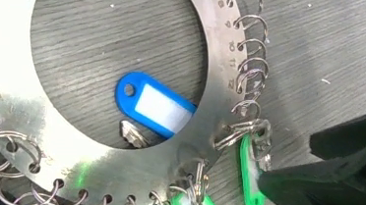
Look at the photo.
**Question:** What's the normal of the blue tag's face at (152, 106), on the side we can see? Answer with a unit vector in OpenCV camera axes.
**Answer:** x=0.50, y=-0.01, z=-0.87

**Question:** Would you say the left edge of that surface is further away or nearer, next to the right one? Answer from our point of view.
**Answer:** nearer

